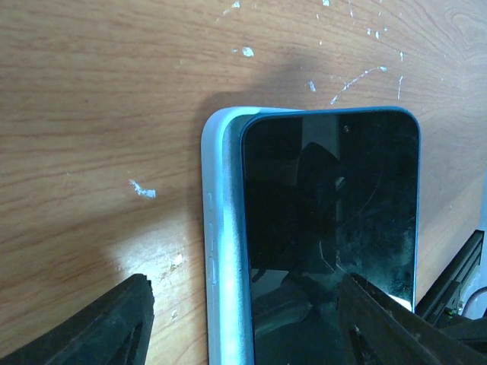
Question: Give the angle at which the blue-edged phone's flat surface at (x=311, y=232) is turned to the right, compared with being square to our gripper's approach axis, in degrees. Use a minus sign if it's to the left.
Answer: 13

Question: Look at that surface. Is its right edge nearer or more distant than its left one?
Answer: More distant

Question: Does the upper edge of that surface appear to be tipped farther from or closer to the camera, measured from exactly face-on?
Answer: Closer

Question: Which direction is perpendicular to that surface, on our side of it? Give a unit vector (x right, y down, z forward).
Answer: x=0.21, y=0.18, z=-0.96

